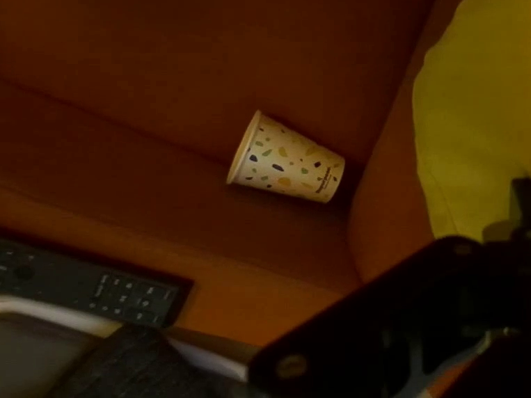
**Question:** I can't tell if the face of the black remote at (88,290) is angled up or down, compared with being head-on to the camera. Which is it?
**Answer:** down

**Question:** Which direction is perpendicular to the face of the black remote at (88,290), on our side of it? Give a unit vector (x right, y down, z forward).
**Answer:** (-0.04, 0.39, -0.92)

